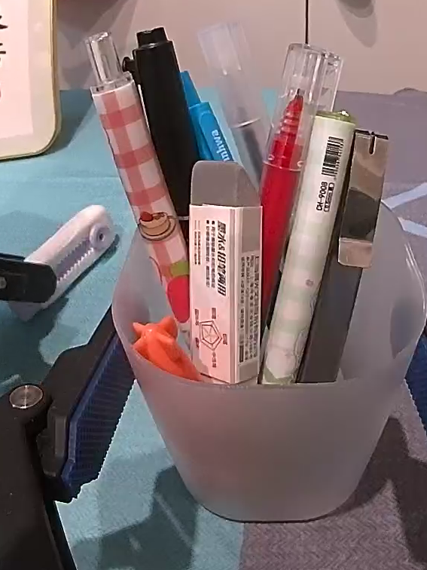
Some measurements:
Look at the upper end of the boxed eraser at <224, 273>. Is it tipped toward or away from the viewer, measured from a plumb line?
Away
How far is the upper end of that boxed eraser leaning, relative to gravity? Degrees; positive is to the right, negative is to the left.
6
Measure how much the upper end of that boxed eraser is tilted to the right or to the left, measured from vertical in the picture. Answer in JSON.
{"direction": "none", "degrees": 0}
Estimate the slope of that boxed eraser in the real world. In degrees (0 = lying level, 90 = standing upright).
61°
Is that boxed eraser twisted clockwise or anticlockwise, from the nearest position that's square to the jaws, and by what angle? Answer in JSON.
{"direction": "clockwise", "degrees": 1}
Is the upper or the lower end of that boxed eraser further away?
Lower
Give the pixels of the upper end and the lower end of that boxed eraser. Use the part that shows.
<224, 161> and <225, 384>
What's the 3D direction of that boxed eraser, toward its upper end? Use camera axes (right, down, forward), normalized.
x=0.00, y=-0.97, z=-0.26
